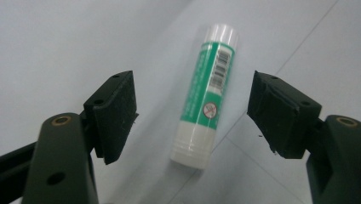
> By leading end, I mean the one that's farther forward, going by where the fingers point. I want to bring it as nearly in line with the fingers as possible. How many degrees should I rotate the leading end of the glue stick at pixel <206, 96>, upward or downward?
Turn it 63° downward
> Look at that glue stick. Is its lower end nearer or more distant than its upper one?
Nearer
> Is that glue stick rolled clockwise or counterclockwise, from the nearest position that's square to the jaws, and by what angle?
17° clockwise
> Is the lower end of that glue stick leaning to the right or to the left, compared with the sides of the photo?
To the left
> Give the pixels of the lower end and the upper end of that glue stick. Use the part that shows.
<188, 165> and <224, 24>
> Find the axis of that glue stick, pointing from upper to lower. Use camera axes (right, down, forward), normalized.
(-0.27, 0.95, -0.16)
